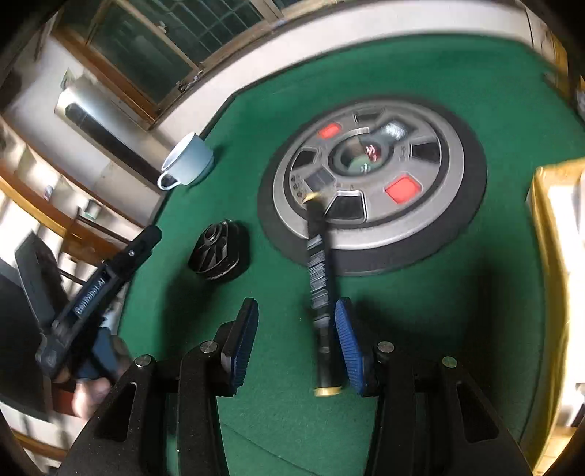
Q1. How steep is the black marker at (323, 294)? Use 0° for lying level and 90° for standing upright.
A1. 2 degrees

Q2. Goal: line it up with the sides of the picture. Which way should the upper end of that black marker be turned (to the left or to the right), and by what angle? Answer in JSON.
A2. {"turn": "right", "degrees": 5}

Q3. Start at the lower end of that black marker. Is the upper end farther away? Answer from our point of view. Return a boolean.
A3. true

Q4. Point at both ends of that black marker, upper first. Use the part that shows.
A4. (312, 192) and (330, 395)

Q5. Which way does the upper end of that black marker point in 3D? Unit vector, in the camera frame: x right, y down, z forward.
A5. x=-0.03, y=-0.82, z=0.57

